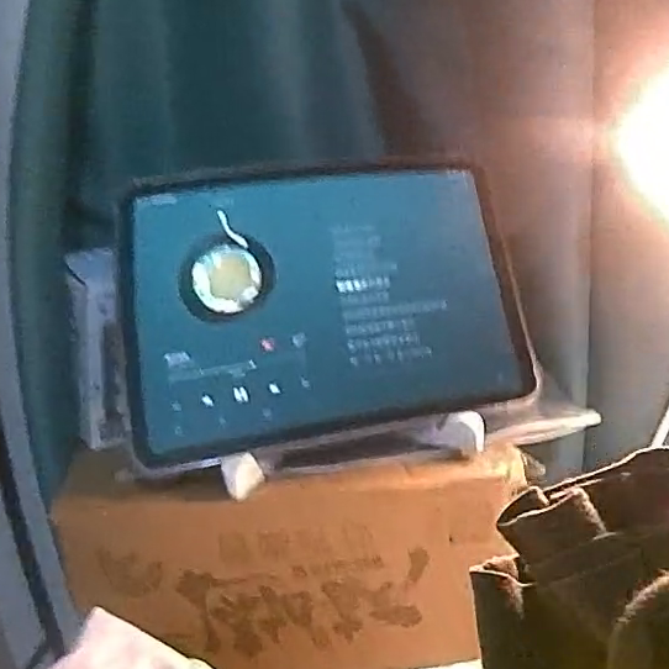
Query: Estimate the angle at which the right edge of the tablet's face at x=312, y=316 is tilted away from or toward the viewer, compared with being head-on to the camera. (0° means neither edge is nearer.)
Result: Away by 5°
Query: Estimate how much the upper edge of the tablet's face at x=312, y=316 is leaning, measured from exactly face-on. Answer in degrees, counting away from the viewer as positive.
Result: 21
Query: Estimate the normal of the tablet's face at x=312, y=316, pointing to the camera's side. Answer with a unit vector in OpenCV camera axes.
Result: x=0.10, y=-0.34, z=-0.94
